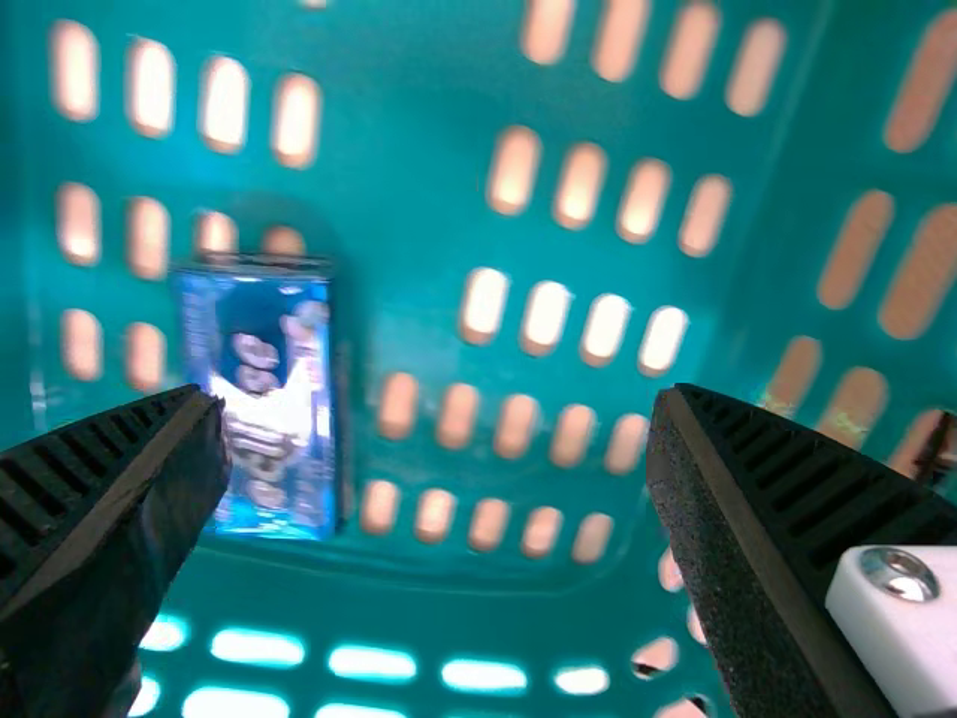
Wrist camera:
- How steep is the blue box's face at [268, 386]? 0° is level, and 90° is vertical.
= 1°
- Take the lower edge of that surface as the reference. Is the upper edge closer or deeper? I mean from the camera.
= closer
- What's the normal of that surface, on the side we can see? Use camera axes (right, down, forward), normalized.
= [0.01, 0.36, -0.93]
